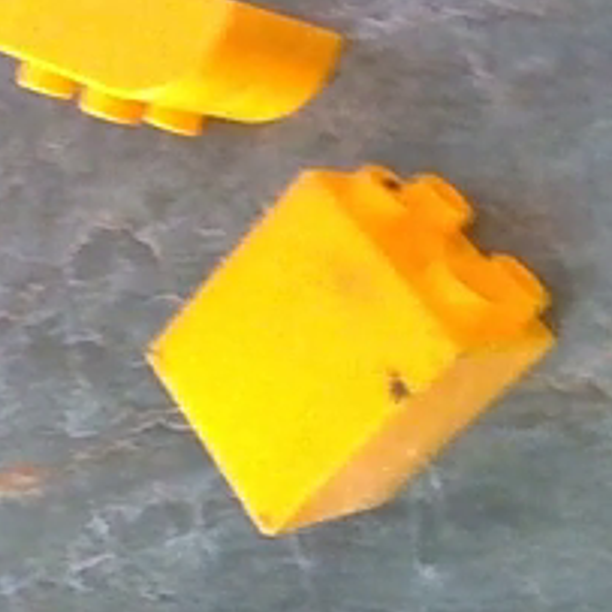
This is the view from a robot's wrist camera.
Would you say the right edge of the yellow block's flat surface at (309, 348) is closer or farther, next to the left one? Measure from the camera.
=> closer
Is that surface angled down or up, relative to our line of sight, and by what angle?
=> 3 degrees down
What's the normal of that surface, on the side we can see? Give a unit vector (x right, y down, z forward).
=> (-0.54, 0.01, -0.84)
